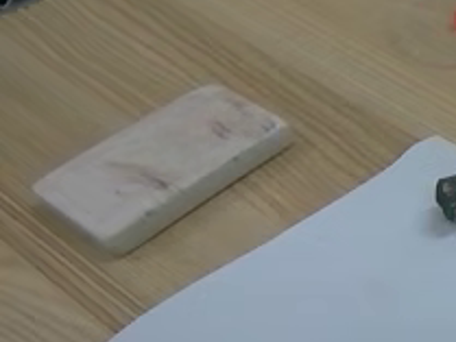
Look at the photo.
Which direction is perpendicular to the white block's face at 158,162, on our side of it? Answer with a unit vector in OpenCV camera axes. x=-0.35, y=-0.73, z=-0.58
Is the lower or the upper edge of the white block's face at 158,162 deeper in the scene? upper
